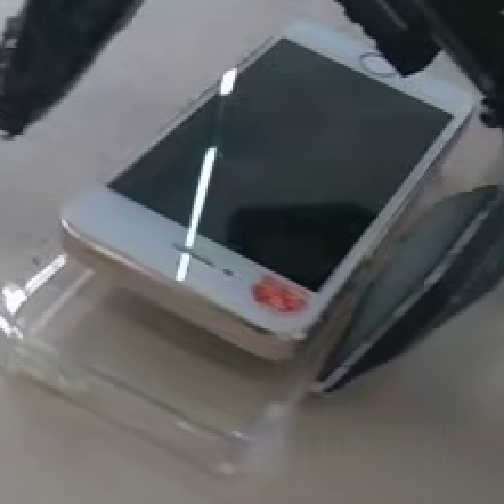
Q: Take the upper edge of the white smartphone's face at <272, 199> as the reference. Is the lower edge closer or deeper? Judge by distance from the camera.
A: closer
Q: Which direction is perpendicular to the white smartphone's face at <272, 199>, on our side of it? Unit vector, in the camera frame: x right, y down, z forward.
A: x=0.18, y=-0.79, z=-0.58
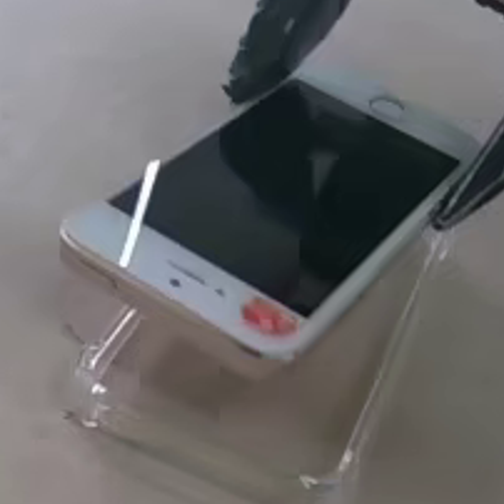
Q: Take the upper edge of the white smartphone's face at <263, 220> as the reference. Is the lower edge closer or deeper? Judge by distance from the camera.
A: closer
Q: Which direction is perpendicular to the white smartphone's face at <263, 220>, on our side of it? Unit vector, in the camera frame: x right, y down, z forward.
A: x=0.24, y=-0.80, z=-0.55
